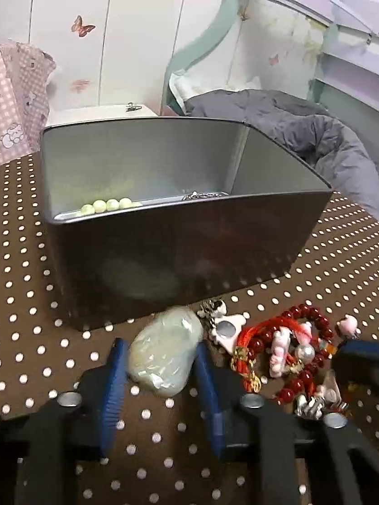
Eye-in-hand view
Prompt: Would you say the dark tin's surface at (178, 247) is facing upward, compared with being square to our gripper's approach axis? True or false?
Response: False

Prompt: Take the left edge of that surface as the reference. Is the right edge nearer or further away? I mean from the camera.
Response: Further away

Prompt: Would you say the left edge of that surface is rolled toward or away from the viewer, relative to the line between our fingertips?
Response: Toward

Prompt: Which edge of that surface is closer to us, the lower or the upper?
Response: Upper

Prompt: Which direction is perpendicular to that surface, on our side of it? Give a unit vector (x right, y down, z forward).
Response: (0.41, 0.69, -0.60)

